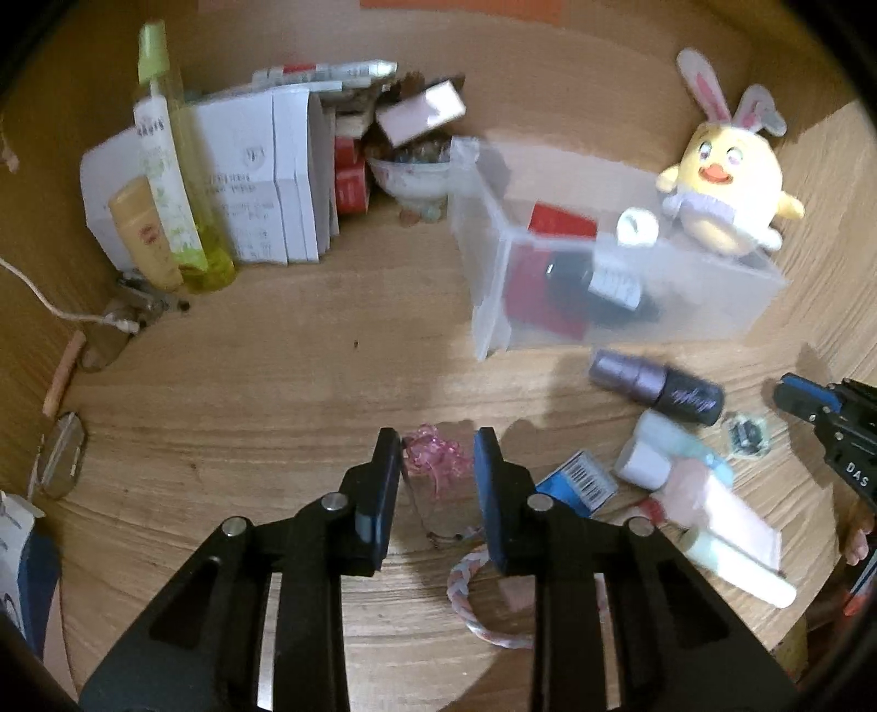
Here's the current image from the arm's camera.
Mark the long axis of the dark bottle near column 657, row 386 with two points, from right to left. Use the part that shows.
column 721, row 412 and column 591, row 361
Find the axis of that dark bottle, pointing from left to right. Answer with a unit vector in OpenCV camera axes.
(0.86, 0.33, -0.38)
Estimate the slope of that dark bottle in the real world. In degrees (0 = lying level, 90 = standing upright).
7 degrees
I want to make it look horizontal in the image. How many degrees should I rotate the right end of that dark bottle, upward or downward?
turn it up by 21 degrees
